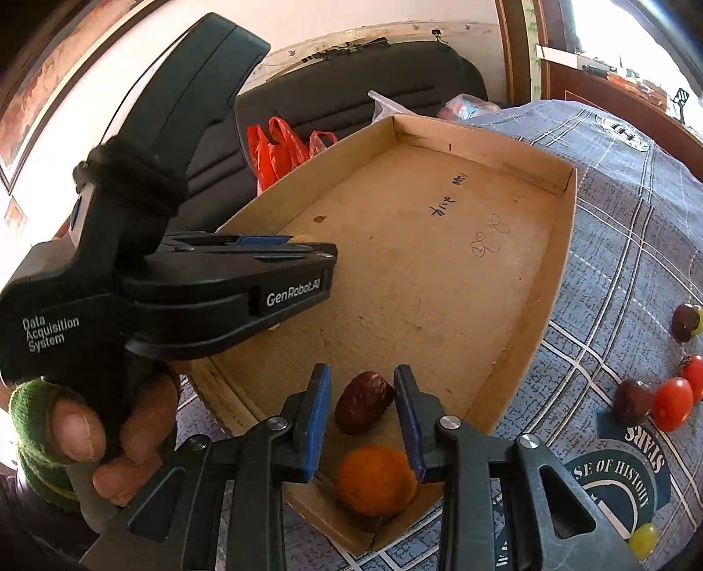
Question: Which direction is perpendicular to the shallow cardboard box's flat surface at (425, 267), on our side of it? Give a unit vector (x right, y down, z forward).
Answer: x=-0.21, y=-0.58, z=-0.78

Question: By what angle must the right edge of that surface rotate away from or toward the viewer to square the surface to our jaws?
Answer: turn it 11 degrees away from the viewer

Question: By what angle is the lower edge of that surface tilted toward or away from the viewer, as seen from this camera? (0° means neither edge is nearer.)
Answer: 40 degrees toward the viewer

